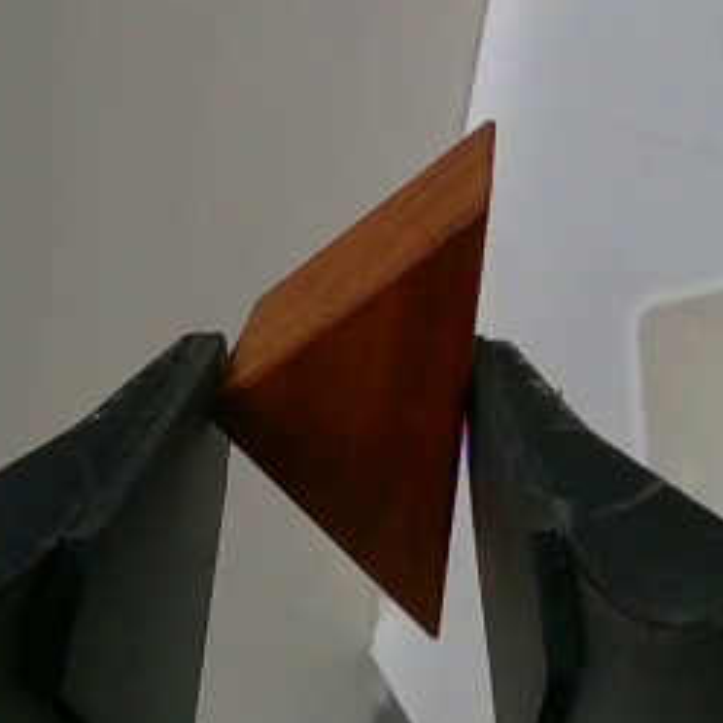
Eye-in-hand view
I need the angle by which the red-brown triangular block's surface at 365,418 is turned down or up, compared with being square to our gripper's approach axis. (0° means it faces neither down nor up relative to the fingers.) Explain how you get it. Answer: Normal (right, down, forward): [-0.04, 0.53, -0.85]
Fingers: [0.01, -0.84, 0.54]
Result: up by 25°
